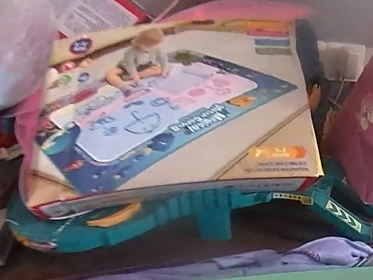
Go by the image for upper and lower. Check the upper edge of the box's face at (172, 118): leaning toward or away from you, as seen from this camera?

Away.

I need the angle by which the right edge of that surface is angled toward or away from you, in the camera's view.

Toward by 3°.

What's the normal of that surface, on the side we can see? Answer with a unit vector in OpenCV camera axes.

(-0.01, -0.46, -0.89)

